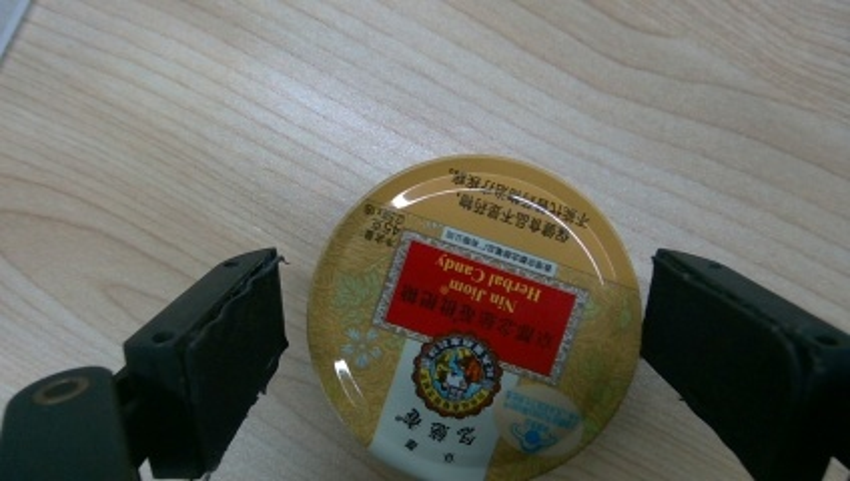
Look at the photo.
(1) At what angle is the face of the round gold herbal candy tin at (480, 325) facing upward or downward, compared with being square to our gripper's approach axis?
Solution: 19° up
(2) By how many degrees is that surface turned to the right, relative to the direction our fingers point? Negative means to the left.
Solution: -1
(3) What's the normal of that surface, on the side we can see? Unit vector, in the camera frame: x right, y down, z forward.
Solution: x=-0.01, y=-0.02, z=-1.00
